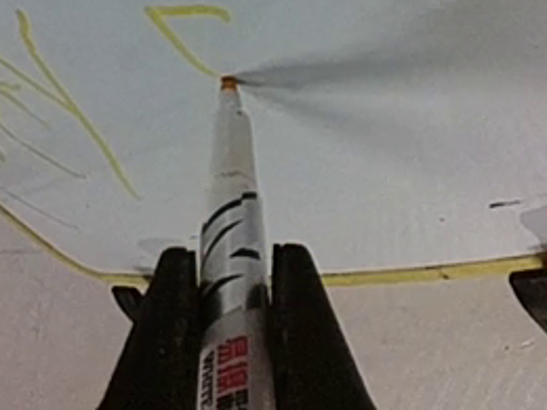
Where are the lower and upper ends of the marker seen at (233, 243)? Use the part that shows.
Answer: (233, 409) and (234, 78)
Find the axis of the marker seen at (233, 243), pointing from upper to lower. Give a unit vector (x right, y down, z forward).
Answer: [0.05, 0.55, -0.83]
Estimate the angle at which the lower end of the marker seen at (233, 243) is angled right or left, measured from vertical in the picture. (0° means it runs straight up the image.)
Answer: 0 deg
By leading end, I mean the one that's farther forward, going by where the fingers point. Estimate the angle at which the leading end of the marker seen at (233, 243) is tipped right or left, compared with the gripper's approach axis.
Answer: 0 deg
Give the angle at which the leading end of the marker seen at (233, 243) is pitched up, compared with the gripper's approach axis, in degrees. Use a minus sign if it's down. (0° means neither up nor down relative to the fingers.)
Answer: -17
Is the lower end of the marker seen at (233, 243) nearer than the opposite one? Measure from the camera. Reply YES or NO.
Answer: YES
